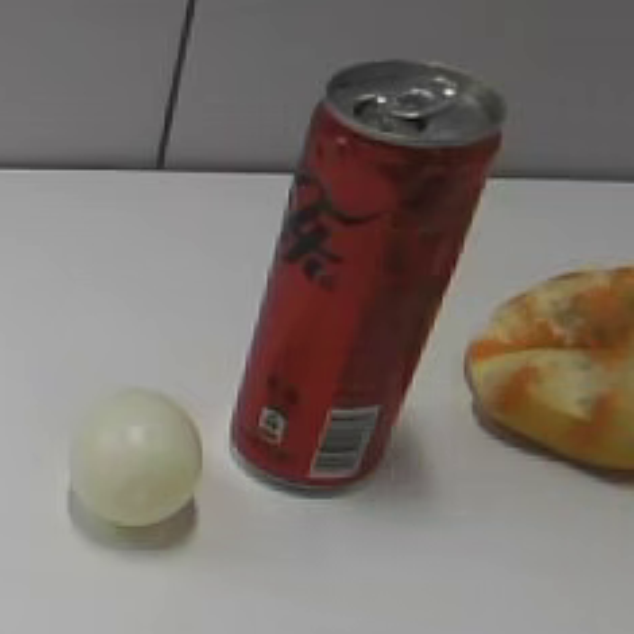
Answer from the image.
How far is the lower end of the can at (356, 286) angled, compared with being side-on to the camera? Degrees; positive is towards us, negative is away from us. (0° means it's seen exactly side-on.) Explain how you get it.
Ends: lower (289, 487); upper (429, 64)
Axis, upper to lower (right, down, forward): (-0.21, 0.84, 0.51)
Result: -30
